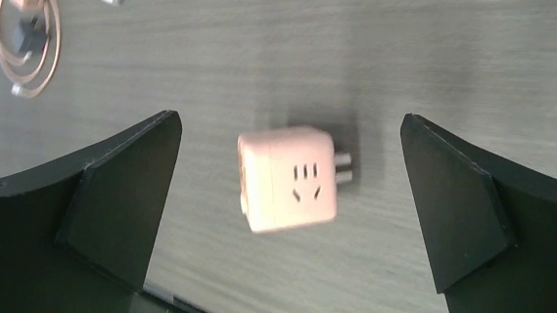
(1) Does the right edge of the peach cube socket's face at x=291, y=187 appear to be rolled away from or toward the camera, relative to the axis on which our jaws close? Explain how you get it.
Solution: Normal (right, down, forward): (0.21, 0.20, -0.96)
Line between the fingertips: (1.00, 0.01, -0.04)
Result: Away.
